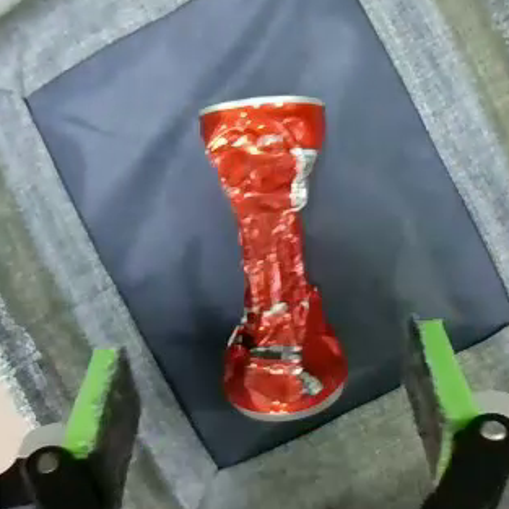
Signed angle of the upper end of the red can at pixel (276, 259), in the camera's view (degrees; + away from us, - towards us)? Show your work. Ends: upper (261, 98); lower (289, 420)
Axis, lower to upper (right, down, forward): x=-0.09, y=-0.98, z=-0.15
Result: -10
